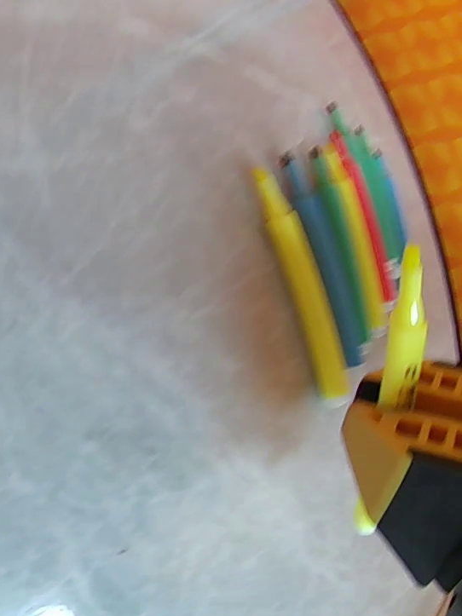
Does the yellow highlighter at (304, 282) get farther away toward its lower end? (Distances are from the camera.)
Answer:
yes
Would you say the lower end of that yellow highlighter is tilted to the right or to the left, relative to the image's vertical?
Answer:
right
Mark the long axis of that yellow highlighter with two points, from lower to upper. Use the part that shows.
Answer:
(338, 401) and (258, 168)
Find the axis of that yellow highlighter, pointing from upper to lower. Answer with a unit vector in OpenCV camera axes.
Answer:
[0.33, 0.93, 0.17]
